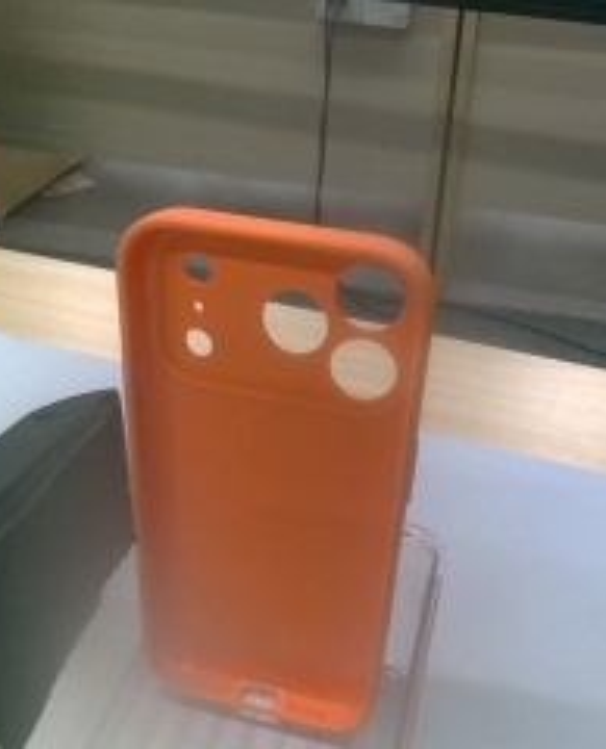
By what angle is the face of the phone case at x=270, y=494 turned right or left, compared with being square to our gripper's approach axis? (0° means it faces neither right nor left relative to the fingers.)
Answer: Left by 12 degrees.
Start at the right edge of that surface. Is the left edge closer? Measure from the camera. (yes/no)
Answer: No.
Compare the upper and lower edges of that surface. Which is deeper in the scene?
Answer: Lower.
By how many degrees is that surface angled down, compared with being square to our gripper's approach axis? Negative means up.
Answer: 6
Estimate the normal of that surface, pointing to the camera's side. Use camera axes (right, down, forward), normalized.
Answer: [-0.28, 0.39, -0.88]
